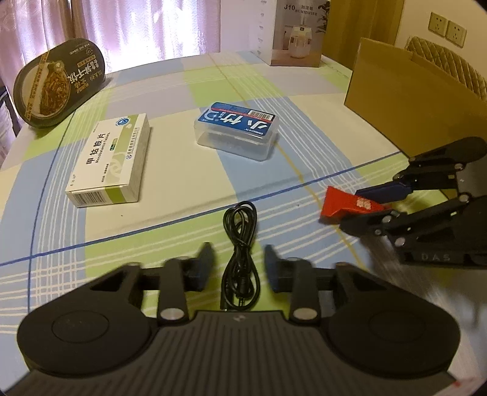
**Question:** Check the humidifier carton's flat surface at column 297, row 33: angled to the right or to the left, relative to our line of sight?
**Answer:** to the right

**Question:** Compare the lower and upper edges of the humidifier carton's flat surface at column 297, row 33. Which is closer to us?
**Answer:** the upper edge

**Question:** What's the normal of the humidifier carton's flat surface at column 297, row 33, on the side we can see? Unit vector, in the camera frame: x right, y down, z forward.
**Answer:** x=0.30, y=0.76, z=-0.58

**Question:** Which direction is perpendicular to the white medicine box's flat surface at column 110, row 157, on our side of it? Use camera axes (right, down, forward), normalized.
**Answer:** x=0.07, y=-0.62, z=-0.78

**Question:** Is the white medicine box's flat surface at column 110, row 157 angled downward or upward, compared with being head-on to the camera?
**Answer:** upward

